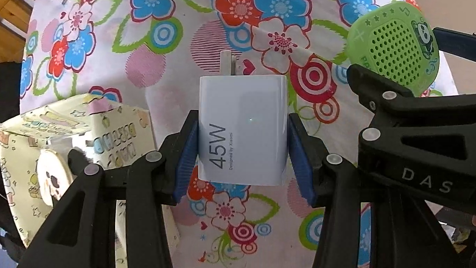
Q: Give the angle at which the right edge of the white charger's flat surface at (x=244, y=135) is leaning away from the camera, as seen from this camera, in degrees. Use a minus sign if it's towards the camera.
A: -11
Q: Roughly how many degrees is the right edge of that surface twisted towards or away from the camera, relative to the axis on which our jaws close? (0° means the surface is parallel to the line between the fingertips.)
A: towards by 12°
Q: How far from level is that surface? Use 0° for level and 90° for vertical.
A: 10°
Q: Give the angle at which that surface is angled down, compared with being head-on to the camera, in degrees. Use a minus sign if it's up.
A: 4
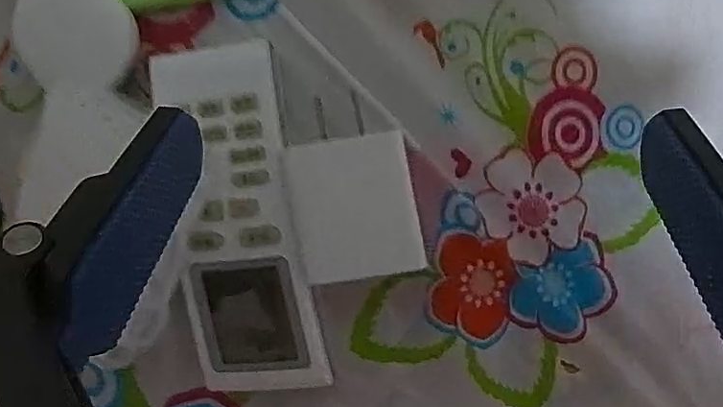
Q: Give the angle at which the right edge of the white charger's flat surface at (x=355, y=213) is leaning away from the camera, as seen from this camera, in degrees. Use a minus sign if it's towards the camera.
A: -9
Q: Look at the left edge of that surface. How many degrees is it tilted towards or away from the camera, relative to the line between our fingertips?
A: away by 3°
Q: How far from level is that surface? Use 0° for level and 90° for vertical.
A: 3°
